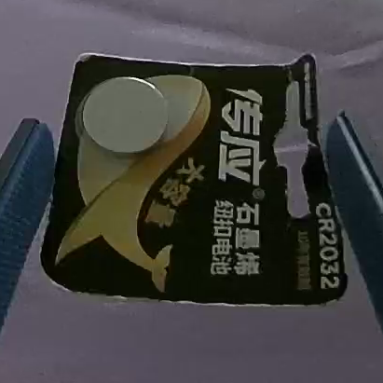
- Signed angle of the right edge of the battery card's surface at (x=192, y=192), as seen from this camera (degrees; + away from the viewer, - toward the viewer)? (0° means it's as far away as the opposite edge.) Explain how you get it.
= Normal (right, down, forward): [0.06, -0.33, -0.94]
Result: 4
